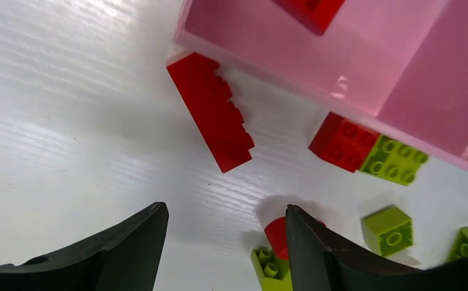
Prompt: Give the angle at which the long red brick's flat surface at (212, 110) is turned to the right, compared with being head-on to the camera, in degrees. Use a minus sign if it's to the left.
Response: 8

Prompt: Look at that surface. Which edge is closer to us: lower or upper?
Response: upper

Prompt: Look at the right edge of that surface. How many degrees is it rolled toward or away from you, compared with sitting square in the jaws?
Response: 12 deg away

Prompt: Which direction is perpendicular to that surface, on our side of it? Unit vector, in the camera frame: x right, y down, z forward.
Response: (0.20, 0.36, -0.91)

